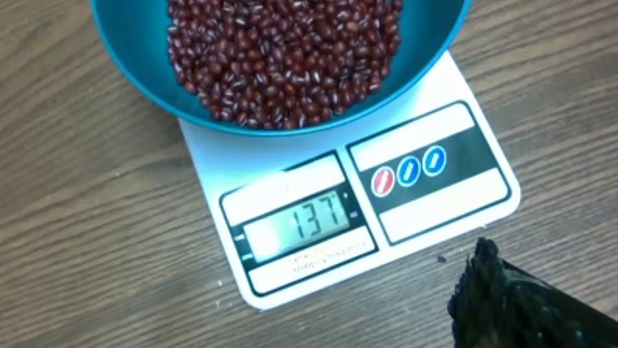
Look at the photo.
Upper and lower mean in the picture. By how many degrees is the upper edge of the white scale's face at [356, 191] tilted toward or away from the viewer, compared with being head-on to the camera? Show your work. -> Normal (right, down, forward): [0.04, -0.09, -1.00]
Result: away from the viewer by 3 deg
